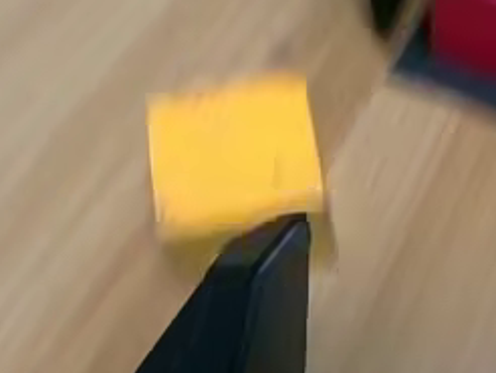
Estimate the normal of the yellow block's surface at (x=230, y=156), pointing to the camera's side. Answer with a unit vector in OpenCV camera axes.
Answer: [-0.14, -0.46, -0.88]
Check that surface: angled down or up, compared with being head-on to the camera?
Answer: Up
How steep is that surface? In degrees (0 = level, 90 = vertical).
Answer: 3 deg
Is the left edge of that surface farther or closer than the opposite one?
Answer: Farther
